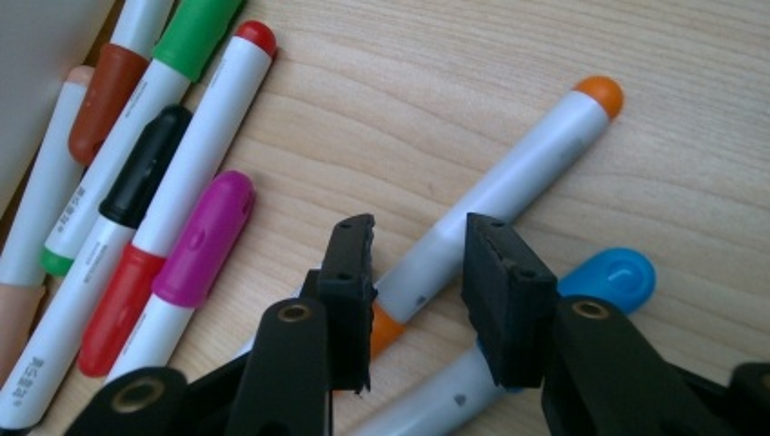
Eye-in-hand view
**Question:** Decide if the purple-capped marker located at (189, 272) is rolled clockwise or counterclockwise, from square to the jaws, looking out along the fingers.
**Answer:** clockwise

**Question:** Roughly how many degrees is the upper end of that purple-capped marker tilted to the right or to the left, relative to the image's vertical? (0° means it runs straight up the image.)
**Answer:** to the right by 29 degrees

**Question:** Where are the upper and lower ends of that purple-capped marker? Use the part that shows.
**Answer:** (243, 174) and (126, 387)

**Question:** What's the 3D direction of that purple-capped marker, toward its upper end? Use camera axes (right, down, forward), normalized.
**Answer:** [0.48, -0.88, 0.00]

